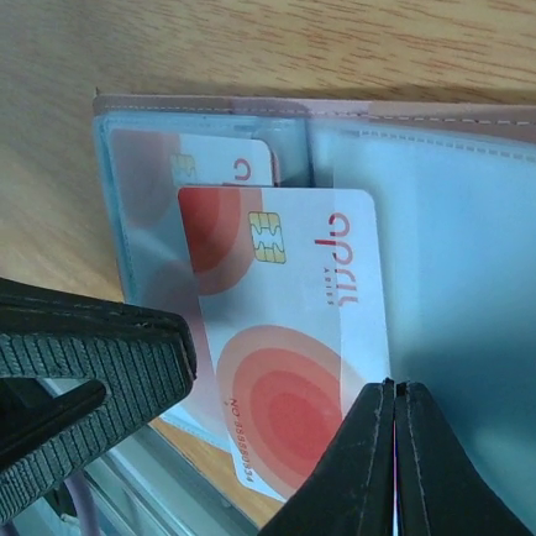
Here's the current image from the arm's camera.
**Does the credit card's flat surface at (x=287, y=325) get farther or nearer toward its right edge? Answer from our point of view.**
nearer

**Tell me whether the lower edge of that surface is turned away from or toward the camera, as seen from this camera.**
away

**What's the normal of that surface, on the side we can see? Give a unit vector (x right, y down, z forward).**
[-0.68, 0.33, -0.66]

